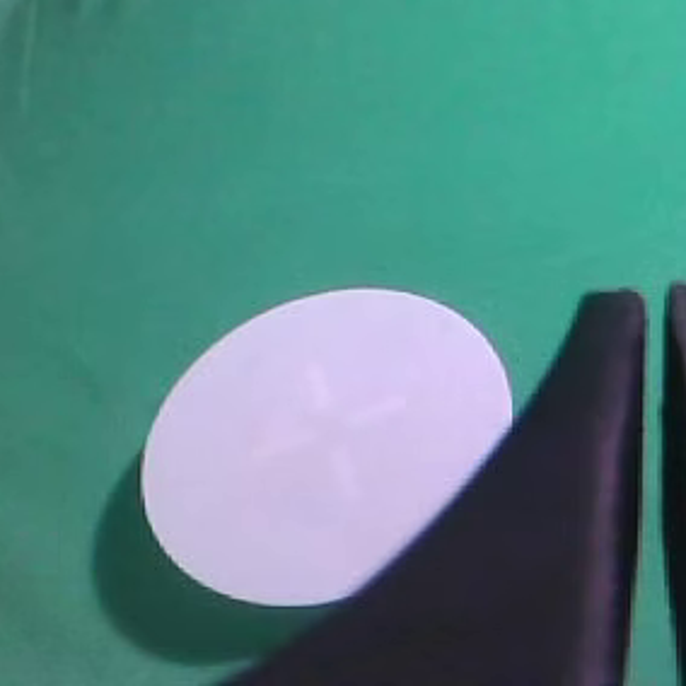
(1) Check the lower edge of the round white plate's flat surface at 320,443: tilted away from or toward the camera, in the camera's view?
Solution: toward
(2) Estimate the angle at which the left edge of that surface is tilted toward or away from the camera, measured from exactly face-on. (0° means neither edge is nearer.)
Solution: 18° away
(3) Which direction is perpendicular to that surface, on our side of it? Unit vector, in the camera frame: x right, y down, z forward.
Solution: (-0.24, -0.61, -0.76)
